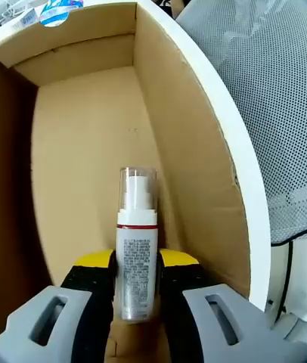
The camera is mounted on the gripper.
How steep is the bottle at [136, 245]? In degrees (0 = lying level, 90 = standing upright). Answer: 7 deg.
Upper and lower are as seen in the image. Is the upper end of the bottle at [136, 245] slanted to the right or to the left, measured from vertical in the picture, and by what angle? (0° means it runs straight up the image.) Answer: 2 deg to the right.
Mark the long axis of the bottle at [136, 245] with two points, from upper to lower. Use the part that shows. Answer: [138, 167] and [134, 321]
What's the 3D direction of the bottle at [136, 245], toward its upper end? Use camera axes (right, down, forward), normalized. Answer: x=0.00, y=-0.96, z=0.29
